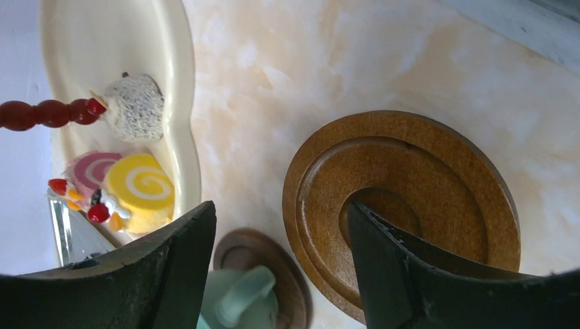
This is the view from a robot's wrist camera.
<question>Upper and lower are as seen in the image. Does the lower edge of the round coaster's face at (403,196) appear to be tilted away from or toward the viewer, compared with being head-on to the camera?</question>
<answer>away</answer>
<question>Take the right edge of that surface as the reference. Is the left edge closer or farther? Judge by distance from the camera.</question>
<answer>farther</answer>
